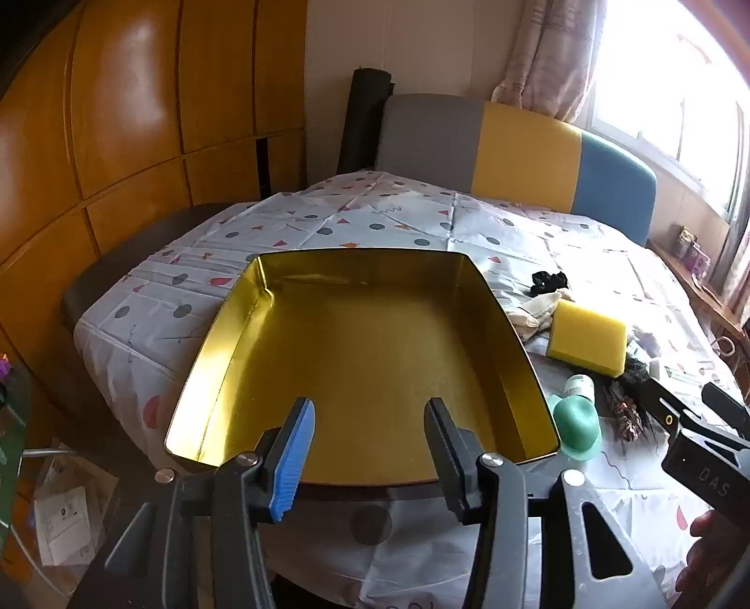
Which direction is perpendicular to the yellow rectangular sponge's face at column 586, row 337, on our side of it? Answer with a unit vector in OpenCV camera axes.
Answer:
[-0.33, -0.44, -0.84]
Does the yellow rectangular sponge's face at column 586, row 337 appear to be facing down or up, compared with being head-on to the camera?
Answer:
up
